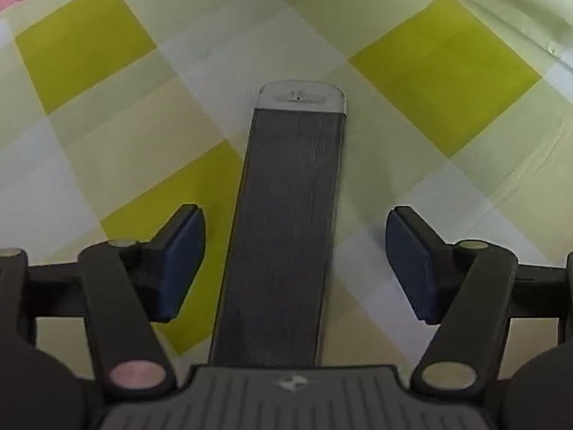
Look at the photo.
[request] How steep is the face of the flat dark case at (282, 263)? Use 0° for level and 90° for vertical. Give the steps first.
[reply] Normal (right, down, forward): [-0.05, -0.45, -0.89]
Up: [-0.11, -0.34, -0.93]
Result: 7 degrees
